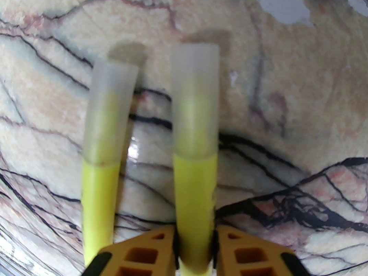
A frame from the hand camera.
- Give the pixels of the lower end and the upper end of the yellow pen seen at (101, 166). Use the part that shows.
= (100, 267) and (117, 61)
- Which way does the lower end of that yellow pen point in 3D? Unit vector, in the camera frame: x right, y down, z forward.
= [-0.21, 0.95, 0.25]
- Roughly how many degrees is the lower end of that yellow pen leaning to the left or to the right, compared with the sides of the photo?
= 5° left
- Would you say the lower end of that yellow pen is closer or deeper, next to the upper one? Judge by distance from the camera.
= deeper
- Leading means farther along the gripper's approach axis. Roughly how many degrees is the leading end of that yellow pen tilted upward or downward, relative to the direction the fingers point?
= 68° up
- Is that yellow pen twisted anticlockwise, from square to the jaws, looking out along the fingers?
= no
